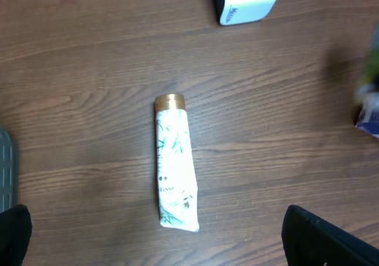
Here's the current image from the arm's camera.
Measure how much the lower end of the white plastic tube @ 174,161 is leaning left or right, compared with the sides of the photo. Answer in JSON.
{"direction": "right", "degrees": 4}
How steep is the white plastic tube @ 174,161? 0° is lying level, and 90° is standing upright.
1°
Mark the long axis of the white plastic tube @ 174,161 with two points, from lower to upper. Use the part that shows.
179,232 and 169,94
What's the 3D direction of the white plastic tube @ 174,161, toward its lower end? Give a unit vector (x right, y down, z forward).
[0.08, 0.99, -0.15]
